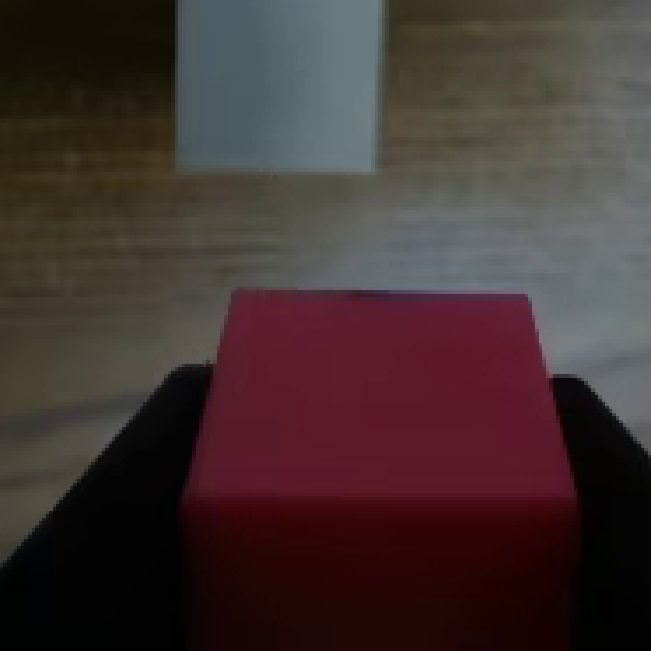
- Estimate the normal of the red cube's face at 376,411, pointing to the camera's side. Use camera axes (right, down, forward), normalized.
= (0.02, -0.80, -0.60)
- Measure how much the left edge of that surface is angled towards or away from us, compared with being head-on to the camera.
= Towards us by 4°.
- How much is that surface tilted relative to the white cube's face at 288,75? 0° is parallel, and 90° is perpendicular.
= 72°.
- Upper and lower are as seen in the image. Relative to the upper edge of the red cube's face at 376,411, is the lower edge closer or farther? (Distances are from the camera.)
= Closer.
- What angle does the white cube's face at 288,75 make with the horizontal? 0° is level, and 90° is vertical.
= 8°.
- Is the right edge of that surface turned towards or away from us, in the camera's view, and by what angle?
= Towards us by 2°.
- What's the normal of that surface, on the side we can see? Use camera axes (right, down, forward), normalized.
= (0.00, 0.33, -0.95)
